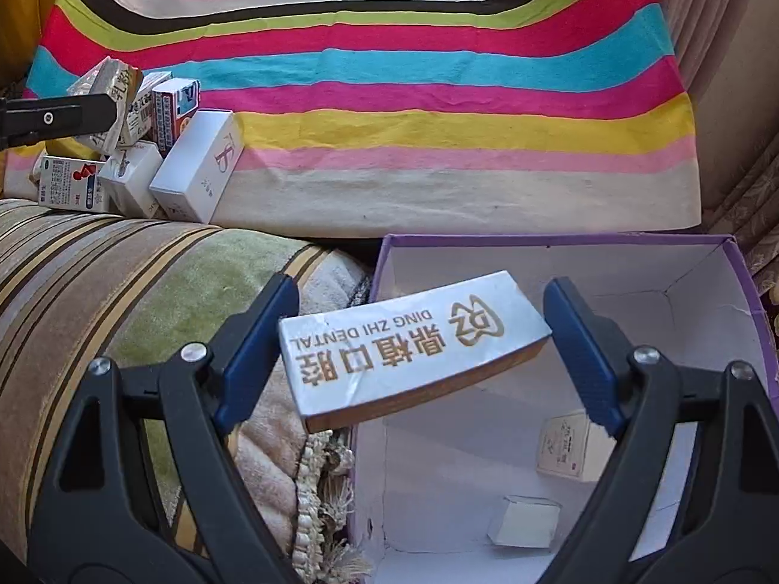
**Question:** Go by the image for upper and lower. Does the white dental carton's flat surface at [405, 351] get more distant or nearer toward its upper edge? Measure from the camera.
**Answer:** more distant

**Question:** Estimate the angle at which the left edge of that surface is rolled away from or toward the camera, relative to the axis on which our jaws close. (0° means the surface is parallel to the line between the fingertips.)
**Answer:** 11° toward

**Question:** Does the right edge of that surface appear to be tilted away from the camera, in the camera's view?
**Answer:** yes

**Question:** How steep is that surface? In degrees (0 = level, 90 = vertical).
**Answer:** 19°

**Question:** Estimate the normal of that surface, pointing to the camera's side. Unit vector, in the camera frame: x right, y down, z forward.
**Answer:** x=0.14, y=-0.61, z=-0.78

